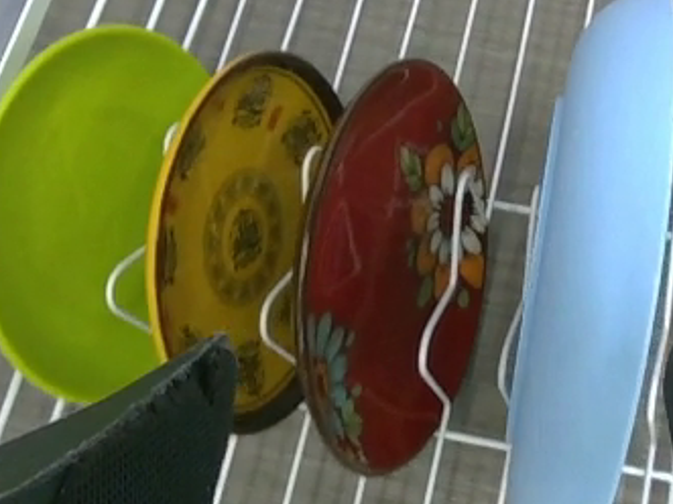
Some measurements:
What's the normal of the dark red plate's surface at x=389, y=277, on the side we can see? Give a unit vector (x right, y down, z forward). [0.82, 0.11, -0.56]
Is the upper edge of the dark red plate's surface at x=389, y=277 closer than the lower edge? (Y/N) Y
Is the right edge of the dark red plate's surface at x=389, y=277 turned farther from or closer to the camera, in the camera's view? farther
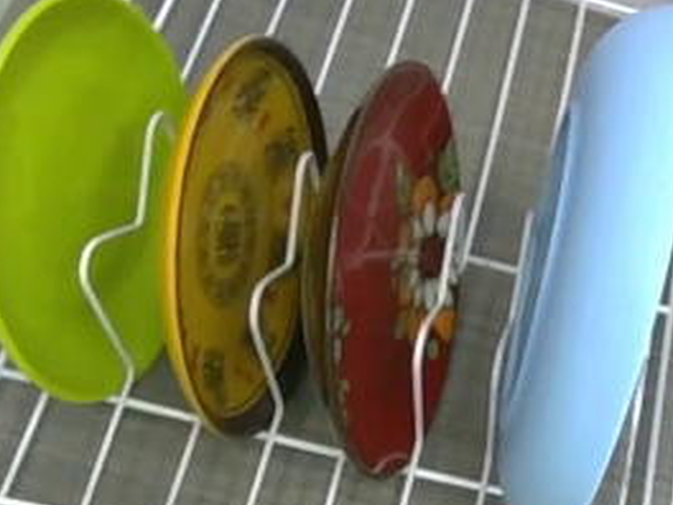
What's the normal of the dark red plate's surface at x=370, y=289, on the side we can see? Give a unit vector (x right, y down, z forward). [0.89, 0.05, -0.46]
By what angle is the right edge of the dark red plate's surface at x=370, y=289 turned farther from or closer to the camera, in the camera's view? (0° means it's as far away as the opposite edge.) farther by 65°
